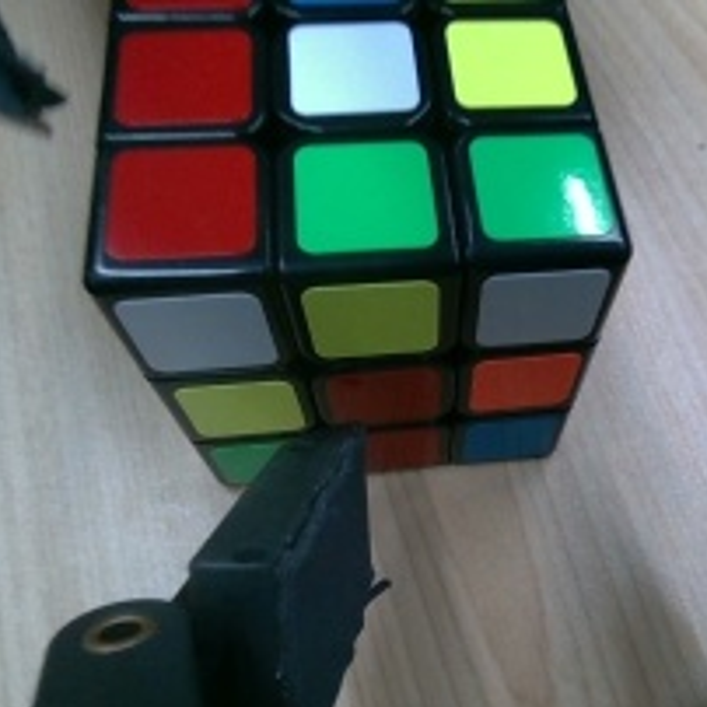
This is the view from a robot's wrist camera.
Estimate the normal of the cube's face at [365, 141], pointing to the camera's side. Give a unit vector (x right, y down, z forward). [-0.07, -0.47, -0.88]
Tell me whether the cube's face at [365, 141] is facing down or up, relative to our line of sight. up
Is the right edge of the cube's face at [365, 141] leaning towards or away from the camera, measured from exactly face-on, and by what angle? 3 deg towards the camera
